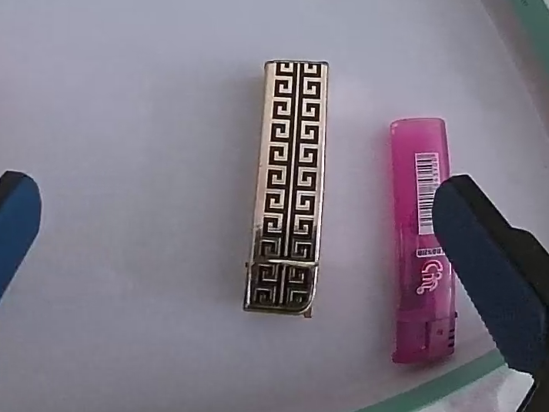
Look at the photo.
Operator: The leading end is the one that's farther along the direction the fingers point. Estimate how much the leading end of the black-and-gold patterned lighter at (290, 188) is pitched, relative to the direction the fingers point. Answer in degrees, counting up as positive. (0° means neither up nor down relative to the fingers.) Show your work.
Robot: Ends: upper (296, 60); lower (281, 315)
Axis, lower to upper (right, down, forward): x=0.06, y=-0.99, z=0.11
Fingers: x=-0.08, y=-0.58, z=0.81
Result: 49
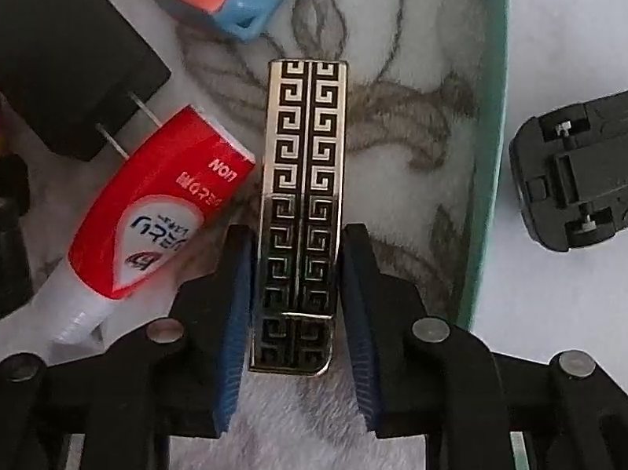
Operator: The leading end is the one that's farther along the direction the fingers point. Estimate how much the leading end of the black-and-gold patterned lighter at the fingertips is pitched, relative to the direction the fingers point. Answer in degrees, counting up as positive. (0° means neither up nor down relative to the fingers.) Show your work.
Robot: Ends: upper (315, 59); lower (287, 375)
Axis, lower to upper (right, down, forward): x=0.08, y=-1.00, z=0.03
Fingers: x=-0.05, y=-0.49, z=0.87
Result: 59
